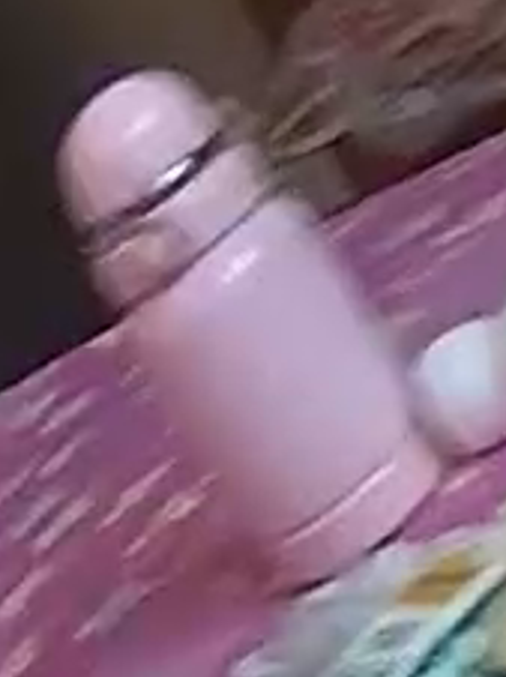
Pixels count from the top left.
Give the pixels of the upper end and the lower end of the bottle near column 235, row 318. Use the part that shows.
column 116, row 78 and column 367, row 554
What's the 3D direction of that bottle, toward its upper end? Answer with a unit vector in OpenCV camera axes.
[-0.52, -0.85, -0.10]
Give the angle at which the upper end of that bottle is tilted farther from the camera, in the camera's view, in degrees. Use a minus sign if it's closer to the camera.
-5
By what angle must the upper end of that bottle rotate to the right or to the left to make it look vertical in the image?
turn it right by 28°
